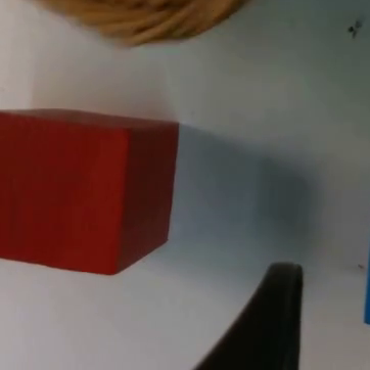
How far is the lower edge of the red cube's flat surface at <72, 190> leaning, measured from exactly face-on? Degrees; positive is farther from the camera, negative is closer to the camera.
7
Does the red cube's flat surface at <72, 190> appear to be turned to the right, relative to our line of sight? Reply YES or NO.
NO
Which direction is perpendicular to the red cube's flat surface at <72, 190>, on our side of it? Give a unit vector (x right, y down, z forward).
x=-0.30, y=0.11, z=-0.95
